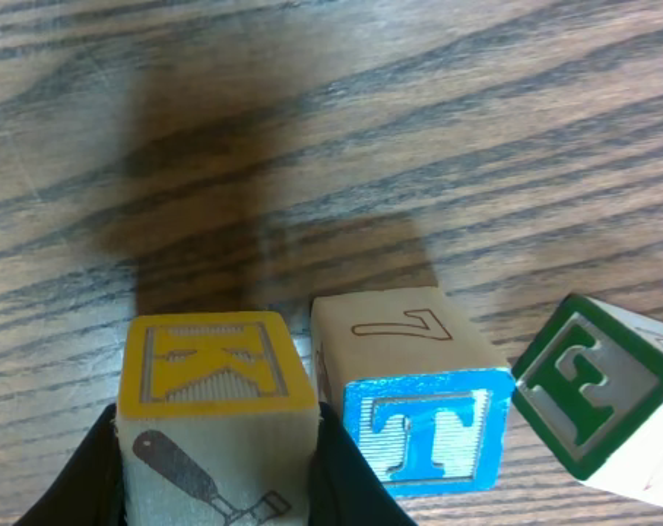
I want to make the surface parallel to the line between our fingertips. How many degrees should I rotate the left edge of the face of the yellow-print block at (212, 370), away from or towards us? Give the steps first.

Normal (right, down, forward): (0.09, -0.90, -0.44)
Line between the fingertips: (0.97, 0.01, 0.25)
Result: turn it 2° towards us

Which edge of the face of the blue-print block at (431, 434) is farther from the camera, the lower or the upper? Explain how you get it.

Normal (right, down, forward): (0.24, 0.36, -0.90)
Result: lower

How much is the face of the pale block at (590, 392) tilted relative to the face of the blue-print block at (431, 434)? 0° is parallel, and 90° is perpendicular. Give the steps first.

Normal (right, down, forward): (-0.87, -0.32, -0.38)
Other normal: (0.24, 0.36, -0.90)
Result: 89°

